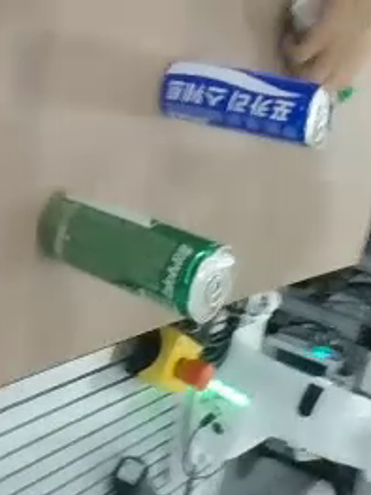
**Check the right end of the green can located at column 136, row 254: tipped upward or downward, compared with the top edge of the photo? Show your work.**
Ends: right column 233, row 289; left column 39, row 222
Result: Down

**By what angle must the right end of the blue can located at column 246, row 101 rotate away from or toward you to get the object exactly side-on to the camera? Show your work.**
Ends: right column 330, row 120; left column 161, row 85
Axis, left to right (right, down, forward): [0.83, 0.27, -0.48]
Result: Turn it 28° away from me

